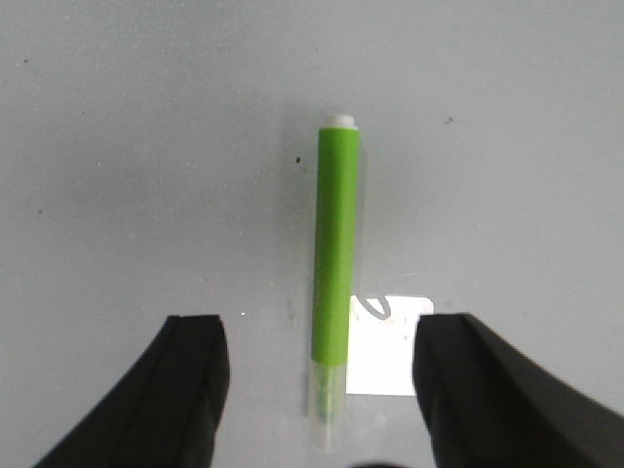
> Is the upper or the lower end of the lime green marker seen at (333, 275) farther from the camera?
Lower
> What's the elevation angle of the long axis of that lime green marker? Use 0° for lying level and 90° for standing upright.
7 deg
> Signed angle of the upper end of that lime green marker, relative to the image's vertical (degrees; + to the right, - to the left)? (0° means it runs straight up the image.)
3
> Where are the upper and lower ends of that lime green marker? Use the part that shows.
(341, 115) and (324, 449)
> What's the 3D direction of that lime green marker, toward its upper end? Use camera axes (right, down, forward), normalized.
(0.04, -0.97, -0.22)
